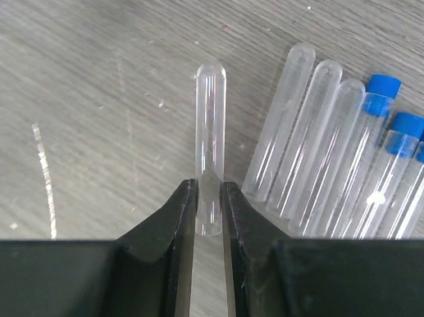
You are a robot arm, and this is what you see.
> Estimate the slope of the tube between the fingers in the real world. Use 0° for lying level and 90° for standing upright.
3 deg
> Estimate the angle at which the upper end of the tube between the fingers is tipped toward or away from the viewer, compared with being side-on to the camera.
Toward by 2 deg
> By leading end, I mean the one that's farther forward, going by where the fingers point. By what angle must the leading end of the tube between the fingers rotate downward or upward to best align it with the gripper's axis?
Turn it down by 42 deg
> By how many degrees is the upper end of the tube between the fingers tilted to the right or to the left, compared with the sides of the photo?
Right by 1 deg
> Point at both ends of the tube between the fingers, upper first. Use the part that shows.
(x=211, y=63) and (x=207, y=235)
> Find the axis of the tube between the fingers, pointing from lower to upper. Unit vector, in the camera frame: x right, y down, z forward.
x=0.02, y=-1.00, z=-0.06
